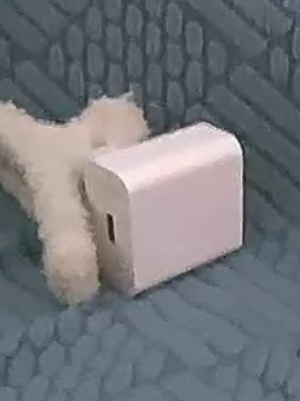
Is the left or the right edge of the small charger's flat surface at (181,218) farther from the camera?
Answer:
right
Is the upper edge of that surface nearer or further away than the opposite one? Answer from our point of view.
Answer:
nearer
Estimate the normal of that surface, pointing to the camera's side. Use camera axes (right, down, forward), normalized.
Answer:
[0.56, 0.29, -0.78]
